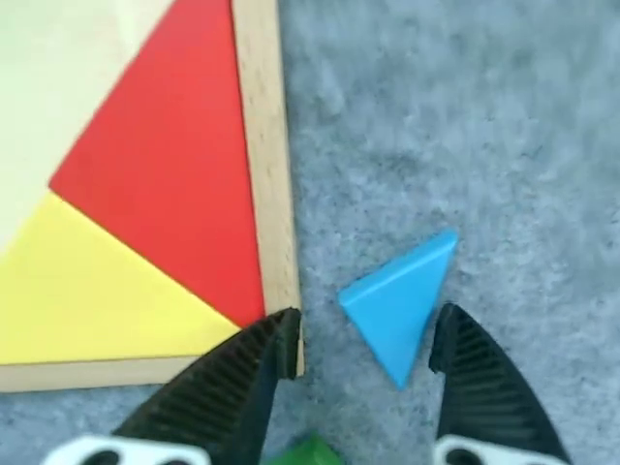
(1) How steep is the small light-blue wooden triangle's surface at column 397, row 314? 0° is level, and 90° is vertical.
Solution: 3°
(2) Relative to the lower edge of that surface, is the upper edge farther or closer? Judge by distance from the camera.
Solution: closer
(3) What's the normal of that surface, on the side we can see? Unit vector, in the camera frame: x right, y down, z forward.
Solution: x=-0.01, y=0.35, z=-0.94
